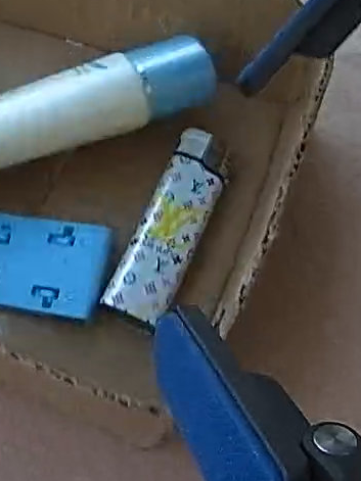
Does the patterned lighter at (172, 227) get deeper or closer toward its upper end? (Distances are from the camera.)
deeper
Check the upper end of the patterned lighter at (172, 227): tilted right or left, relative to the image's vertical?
right
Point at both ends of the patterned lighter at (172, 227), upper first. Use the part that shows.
(212, 134) and (128, 318)
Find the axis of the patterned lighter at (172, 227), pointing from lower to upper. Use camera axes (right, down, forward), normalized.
(0.36, -0.82, 0.44)
